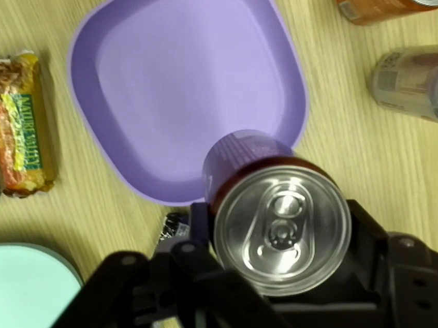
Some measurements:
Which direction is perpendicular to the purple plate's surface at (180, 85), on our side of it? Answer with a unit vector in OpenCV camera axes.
x=0.05, y=0.24, z=-0.97
